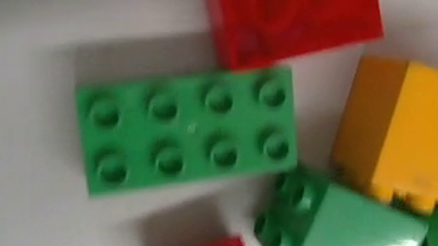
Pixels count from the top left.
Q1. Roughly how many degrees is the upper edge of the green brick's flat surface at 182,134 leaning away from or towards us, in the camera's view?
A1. 10 degrees towards us

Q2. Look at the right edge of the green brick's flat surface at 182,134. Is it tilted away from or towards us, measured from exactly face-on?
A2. Away from us

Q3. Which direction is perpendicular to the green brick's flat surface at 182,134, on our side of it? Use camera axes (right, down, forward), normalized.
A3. x=0.22, y=0.16, z=-0.96

